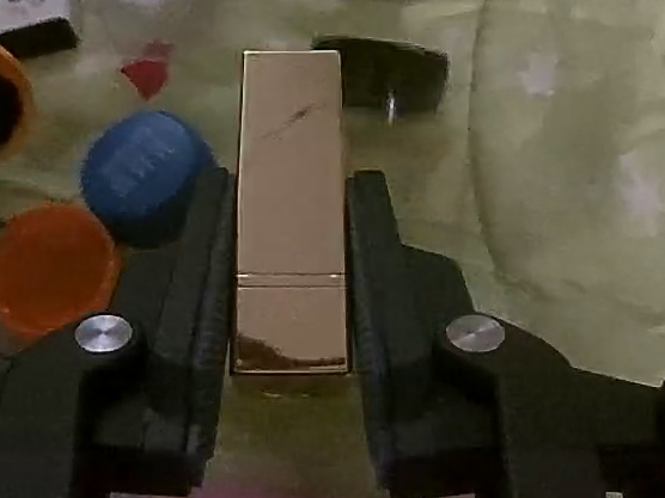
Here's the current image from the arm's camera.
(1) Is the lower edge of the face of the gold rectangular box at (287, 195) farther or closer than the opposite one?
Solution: Closer
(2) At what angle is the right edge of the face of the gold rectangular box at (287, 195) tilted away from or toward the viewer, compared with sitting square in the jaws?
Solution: Toward the viewer by 1 degree
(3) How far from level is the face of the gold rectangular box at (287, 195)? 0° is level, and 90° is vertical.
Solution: 9 degrees
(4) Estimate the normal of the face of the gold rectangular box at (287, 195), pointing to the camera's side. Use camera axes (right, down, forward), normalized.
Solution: [0.03, -0.42, -0.91]
